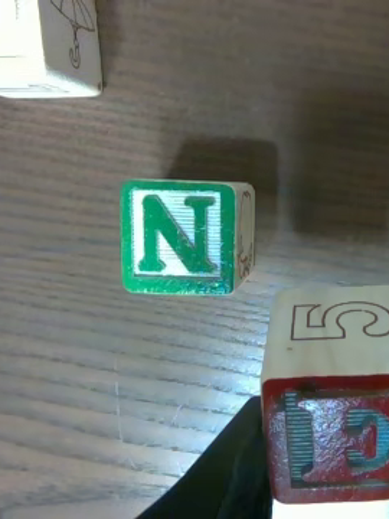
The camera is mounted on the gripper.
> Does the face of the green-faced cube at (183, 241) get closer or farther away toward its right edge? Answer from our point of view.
Closer.
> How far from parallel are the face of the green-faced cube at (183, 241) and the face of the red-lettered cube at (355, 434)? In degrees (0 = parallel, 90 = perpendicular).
13°.
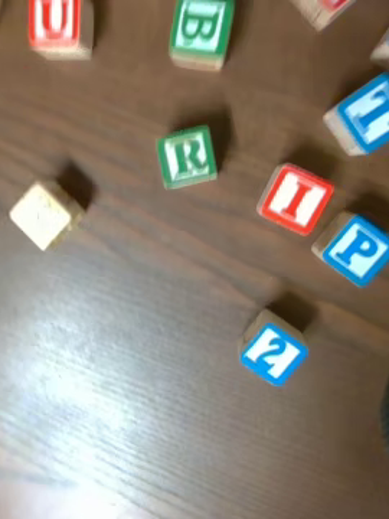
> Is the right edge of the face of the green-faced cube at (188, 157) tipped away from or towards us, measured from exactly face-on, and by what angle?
Towards by 4°.
